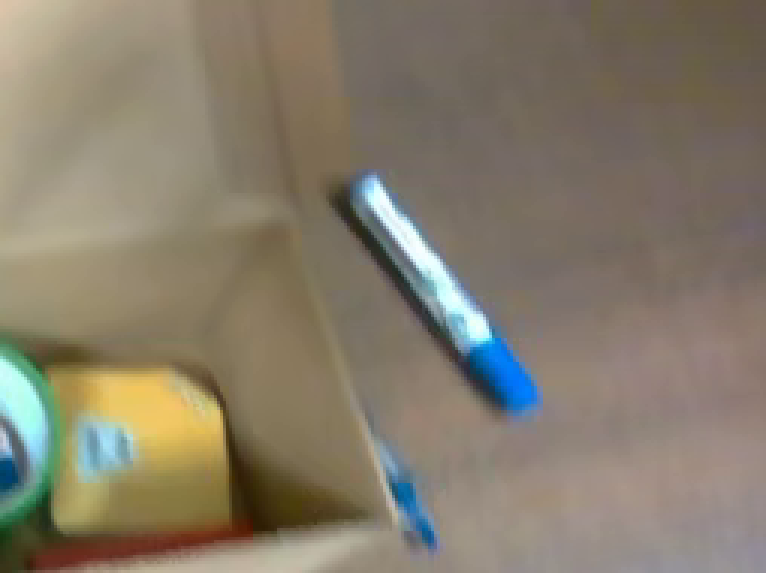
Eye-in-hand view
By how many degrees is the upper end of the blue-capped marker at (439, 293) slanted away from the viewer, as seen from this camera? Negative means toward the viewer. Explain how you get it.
Ends: upper (352, 181); lower (529, 410)
Axis, lower to upper (right, down, forward): x=-0.57, y=-0.80, z=0.20
Result: 10
